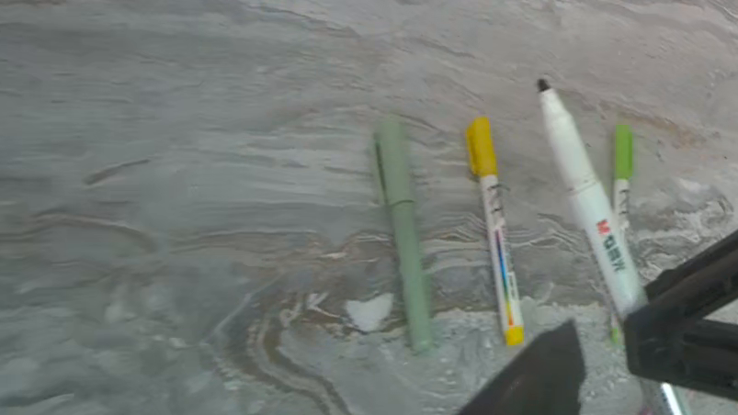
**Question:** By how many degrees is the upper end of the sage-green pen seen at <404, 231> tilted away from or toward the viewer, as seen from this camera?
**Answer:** 24° away from the viewer

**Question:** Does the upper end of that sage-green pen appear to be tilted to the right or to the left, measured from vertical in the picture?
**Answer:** to the left

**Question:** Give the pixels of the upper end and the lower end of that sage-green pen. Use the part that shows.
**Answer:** <384, 116> and <426, 351>

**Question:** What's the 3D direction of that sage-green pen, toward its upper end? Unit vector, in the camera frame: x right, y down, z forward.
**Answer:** [-0.19, -0.88, 0.43]

